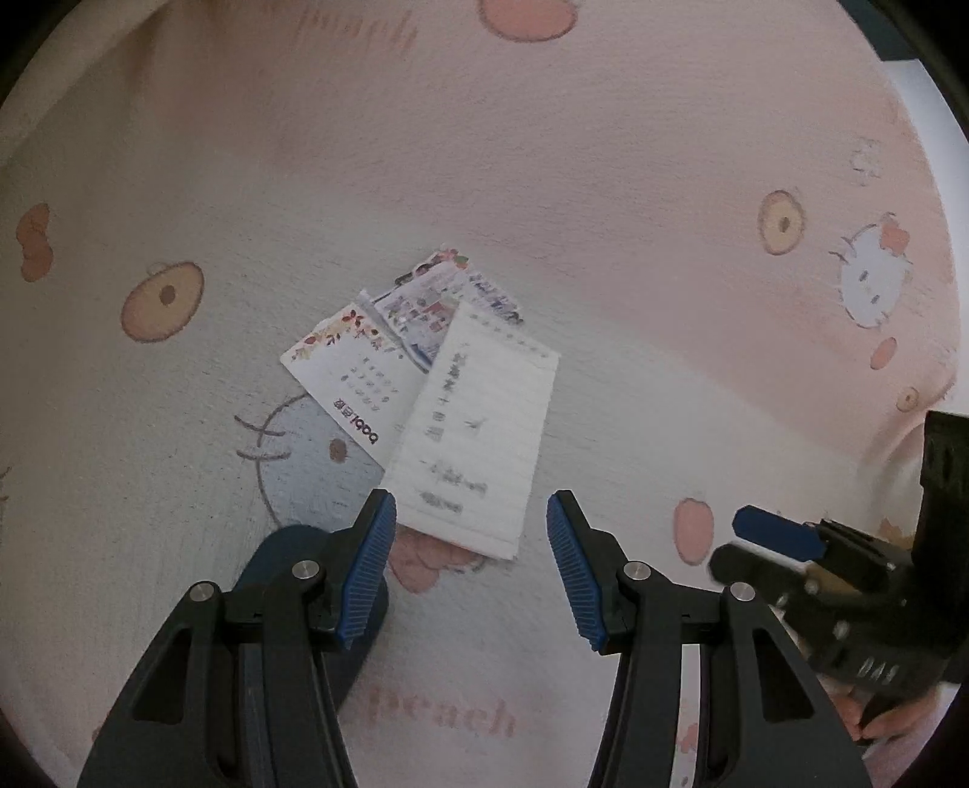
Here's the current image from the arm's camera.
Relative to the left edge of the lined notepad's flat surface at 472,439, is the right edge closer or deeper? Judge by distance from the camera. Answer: Deeper
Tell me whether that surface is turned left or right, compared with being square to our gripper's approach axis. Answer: Right
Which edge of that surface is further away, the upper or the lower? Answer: Upper
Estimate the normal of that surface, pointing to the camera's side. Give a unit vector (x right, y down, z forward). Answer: [0.43, -0.34, -0.83]
